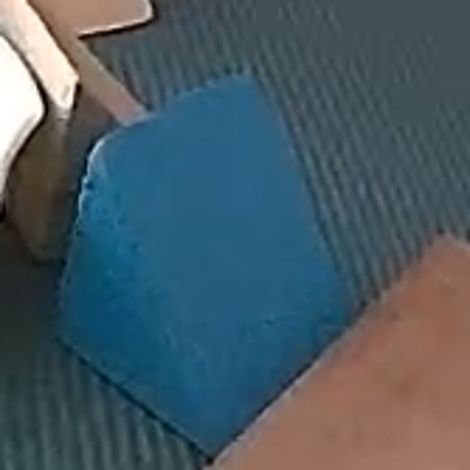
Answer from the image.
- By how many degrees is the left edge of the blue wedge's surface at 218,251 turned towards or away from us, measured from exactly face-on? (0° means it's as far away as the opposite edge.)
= Towards by 40°
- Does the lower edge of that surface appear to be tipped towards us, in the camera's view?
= Yep
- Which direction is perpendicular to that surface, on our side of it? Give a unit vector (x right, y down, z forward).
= (0.64, -0.18, -0.74)
